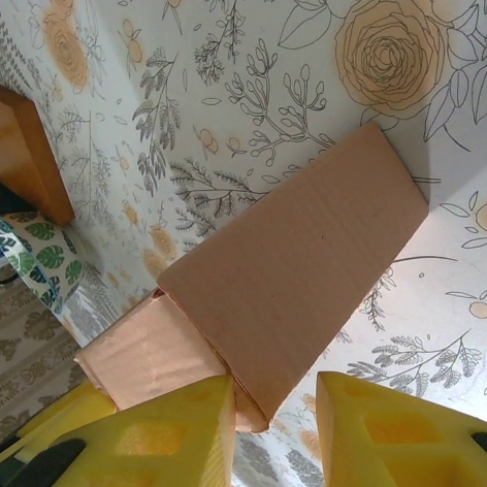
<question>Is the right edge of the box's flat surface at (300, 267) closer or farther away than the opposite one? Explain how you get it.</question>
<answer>Normal (right, down, forward): (0.44, -0.29, -0.85)
Result: farther away</answer>
